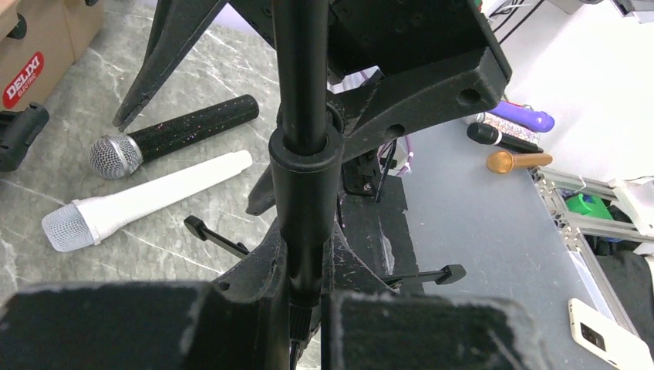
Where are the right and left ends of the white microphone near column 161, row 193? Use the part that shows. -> column 251, row 156 and column 48, row 239
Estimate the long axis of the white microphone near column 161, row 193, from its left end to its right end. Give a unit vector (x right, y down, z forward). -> [0.60, -0.37, 0.71]
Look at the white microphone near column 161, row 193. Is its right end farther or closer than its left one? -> farther
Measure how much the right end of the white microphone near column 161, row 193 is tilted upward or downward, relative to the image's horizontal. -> upward by 22°
